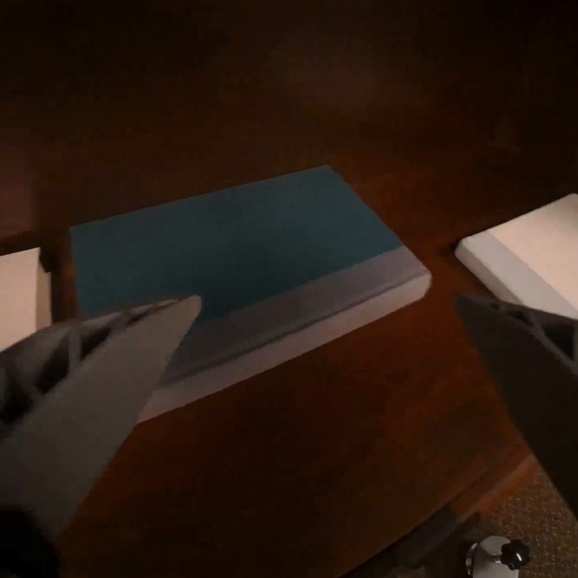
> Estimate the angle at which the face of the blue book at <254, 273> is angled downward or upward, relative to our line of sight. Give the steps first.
Normal (right, down, forward): (0.05, -0.60, -0.79)
Result: 39° up
